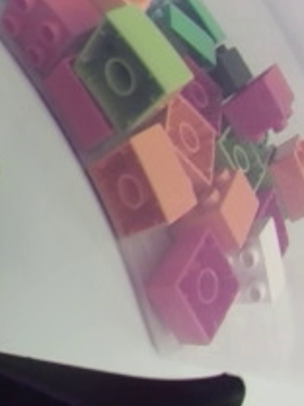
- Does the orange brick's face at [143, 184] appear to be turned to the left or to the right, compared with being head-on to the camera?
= Left.
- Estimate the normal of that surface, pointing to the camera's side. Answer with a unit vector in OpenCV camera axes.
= (-0.62, 0.39, -0.68)
